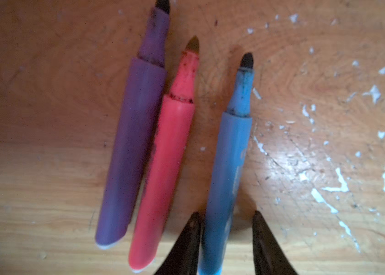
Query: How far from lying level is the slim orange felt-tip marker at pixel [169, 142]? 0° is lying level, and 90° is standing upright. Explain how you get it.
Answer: Ends: lower [139, 272]; upper [194, 35]
Axis, upper to lower (right, down, forward): x=-0.25, y=0.92, z=0.30
Up: x=-0.19, y=0.28, z=-0.94
Result: 1 degree.
